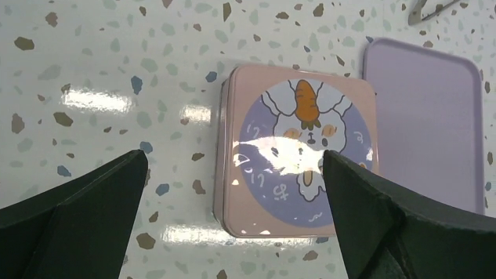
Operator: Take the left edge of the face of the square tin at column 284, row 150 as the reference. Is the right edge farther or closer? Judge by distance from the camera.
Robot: farther
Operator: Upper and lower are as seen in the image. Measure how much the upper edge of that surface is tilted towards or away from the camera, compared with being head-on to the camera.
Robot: away by 4°
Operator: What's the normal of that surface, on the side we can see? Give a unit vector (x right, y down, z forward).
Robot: x=0.28, y=-0.09, z=-0.96
